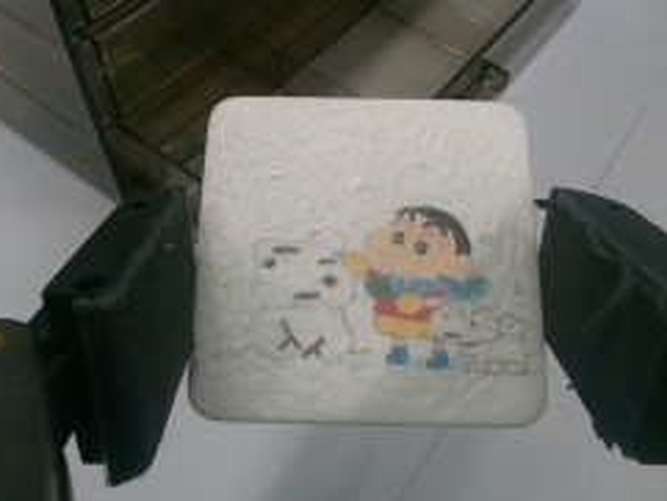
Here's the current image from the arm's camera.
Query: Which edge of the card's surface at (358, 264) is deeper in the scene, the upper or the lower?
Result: The upper edge.
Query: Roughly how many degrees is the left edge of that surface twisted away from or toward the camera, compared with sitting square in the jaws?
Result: 0 degrees.
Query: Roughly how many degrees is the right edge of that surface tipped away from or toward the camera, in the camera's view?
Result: 3 degrees away from the camera.
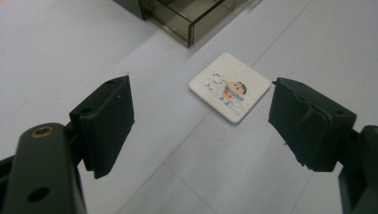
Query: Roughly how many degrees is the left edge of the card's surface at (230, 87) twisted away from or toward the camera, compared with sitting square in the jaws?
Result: 2 degrees away from the camera.
